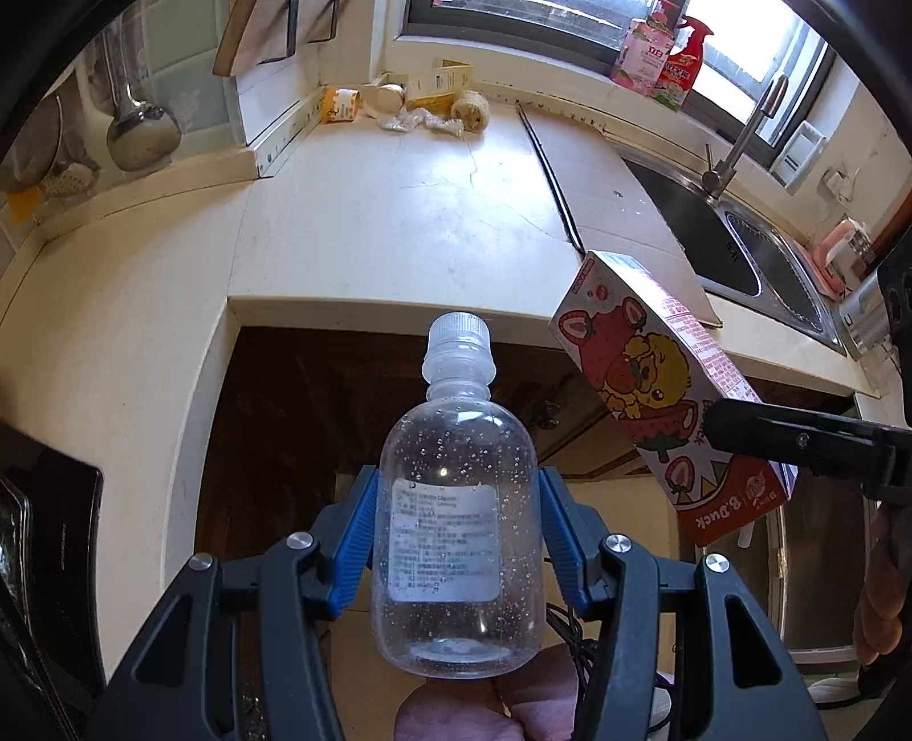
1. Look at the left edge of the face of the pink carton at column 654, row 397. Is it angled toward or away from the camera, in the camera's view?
away
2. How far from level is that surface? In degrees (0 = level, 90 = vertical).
78°
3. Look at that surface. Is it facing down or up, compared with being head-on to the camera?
down
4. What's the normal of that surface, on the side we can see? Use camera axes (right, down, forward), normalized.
[-0.88, 0.14, -0.46]
